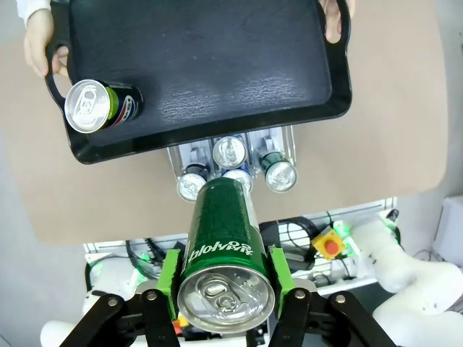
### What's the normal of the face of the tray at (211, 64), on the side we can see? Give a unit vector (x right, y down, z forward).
(0.00, 0.29, -0.96)

